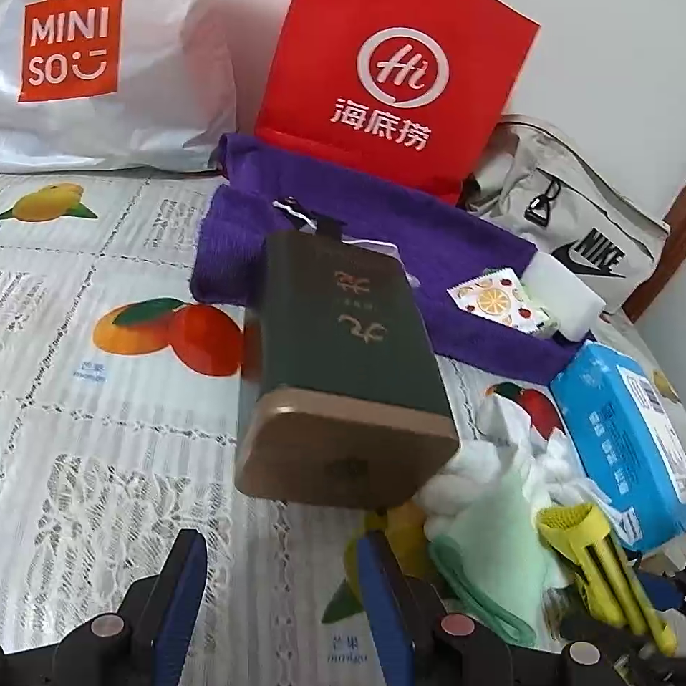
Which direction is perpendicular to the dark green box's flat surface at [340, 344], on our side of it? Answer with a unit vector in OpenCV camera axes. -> x=0.35, y=-0.69, z=-0.63
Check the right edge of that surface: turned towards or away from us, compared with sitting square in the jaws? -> Away from us
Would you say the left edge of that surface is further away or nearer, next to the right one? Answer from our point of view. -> Nearer
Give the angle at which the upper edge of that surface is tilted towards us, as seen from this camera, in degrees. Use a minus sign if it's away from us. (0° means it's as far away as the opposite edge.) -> -47
